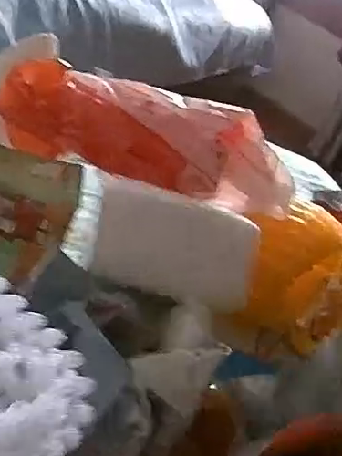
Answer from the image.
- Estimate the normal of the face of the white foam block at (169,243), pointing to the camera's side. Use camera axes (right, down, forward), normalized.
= [0.19, -0.14, -0.97]
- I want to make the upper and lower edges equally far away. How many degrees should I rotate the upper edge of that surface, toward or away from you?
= turn it toward me by 7°
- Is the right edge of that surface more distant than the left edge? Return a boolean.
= true
